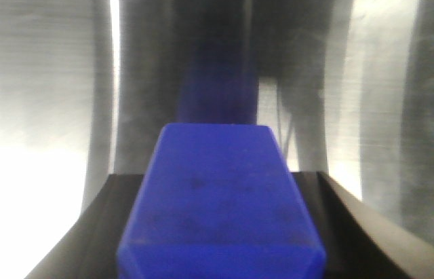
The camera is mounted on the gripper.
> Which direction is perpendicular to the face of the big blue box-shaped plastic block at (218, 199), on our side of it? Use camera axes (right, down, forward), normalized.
[0.02, -0.87, -0.49]
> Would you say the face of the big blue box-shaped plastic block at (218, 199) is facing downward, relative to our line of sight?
No.
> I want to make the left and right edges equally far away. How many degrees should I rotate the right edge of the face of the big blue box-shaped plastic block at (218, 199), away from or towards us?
Turn it 2° towards us.
